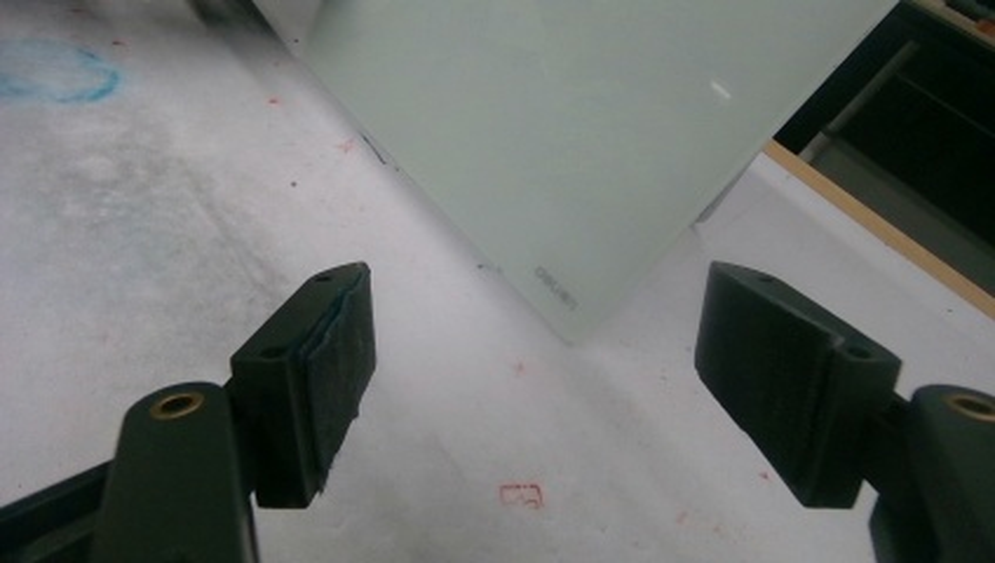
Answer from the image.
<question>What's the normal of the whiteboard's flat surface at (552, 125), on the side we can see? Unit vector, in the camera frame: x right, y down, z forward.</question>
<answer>x=-0.54, y=0.10, z=-0.84</answer>
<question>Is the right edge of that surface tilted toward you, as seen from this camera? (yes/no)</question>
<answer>yes</answer>
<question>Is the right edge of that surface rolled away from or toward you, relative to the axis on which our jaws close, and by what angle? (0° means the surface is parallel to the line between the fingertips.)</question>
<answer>33° toward me</answer>
